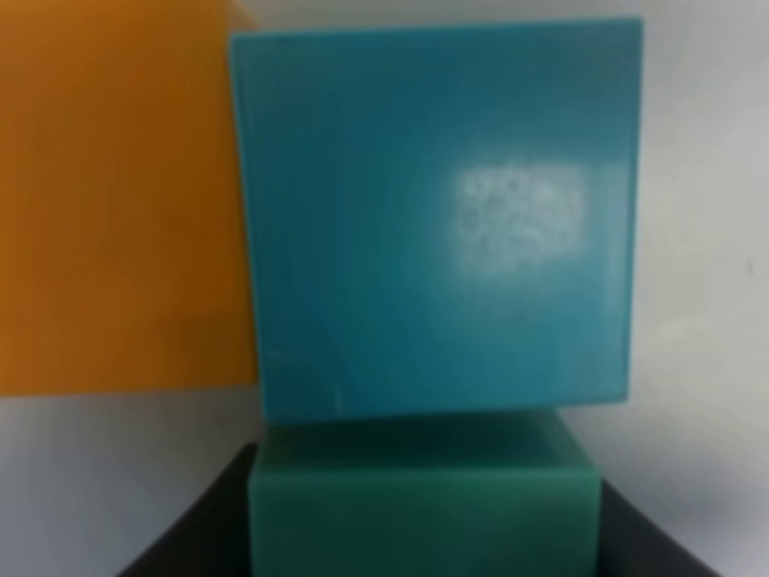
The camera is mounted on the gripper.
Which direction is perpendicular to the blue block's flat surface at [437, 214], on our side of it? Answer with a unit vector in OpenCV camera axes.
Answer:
(0.04, 0.24, -0.97)
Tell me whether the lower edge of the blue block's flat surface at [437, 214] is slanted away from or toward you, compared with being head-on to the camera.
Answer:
Away
